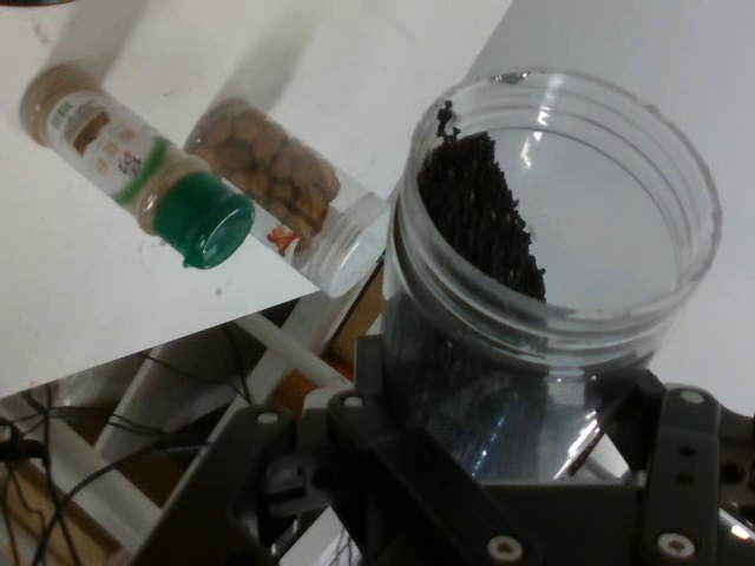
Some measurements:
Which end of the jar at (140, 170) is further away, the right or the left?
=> Left.
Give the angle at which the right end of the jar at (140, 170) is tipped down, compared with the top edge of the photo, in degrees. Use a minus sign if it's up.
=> 38
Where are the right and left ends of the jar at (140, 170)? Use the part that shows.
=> (238, 247) and (31, 83)
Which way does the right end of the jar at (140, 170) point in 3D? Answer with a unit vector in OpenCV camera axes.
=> [0.78, 0.60, -0.19]
